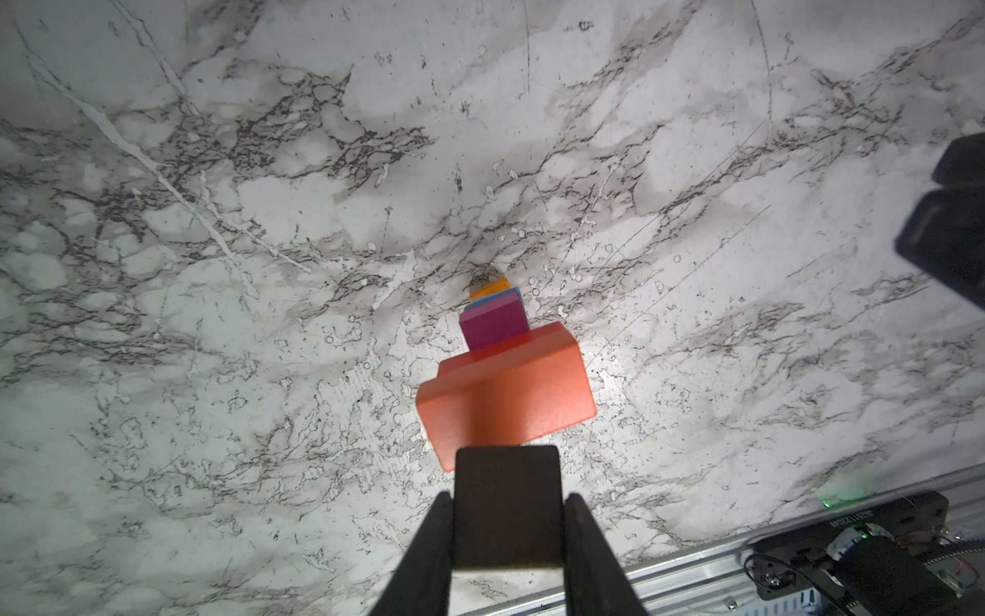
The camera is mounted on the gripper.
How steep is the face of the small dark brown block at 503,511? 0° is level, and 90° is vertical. 47 deg
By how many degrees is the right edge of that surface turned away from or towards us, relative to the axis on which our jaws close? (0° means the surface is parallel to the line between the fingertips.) 0 deg
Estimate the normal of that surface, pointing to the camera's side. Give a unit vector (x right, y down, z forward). x=-0.03, y=-0.52, z=-0.86
